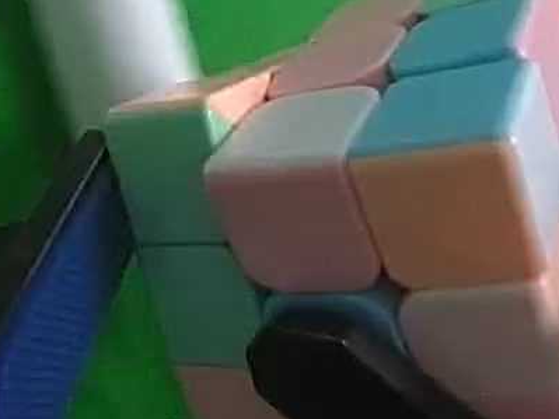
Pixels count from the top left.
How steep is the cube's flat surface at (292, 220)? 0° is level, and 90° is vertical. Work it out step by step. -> Normal (right, down, forward): x=-0.37, y=0.55, z=-0.75
Up: x=0.73, y=-0.03, z=-0.69
Result: 77 degrees
